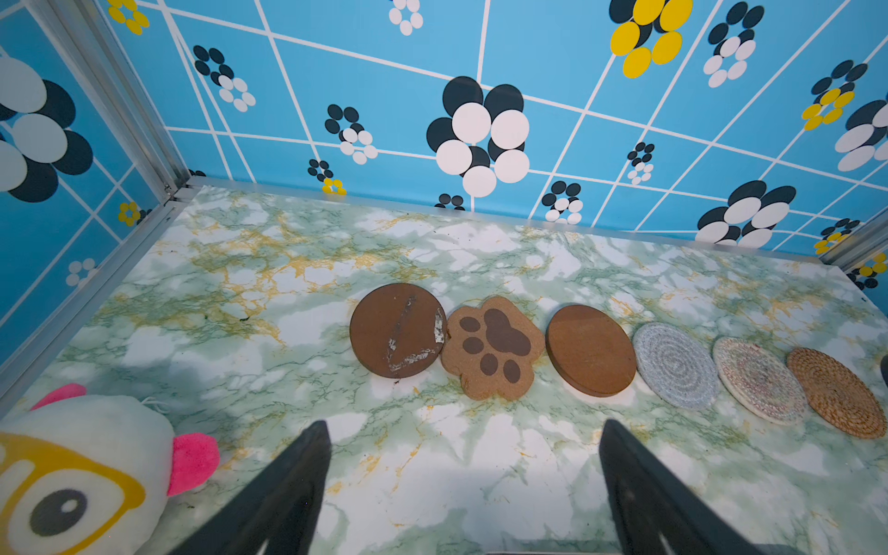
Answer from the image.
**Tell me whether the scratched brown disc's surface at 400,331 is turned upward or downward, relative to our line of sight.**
Up

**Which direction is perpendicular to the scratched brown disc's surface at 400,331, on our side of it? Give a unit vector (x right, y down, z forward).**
(0.07, -0.61, -0.79)

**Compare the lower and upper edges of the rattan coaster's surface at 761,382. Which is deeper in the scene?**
Upper

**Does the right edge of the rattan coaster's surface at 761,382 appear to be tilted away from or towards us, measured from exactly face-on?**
Away

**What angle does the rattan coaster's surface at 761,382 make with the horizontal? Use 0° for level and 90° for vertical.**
1°

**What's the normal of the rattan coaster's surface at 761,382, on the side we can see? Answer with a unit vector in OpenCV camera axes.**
(0.08, -0.63, -0.78)

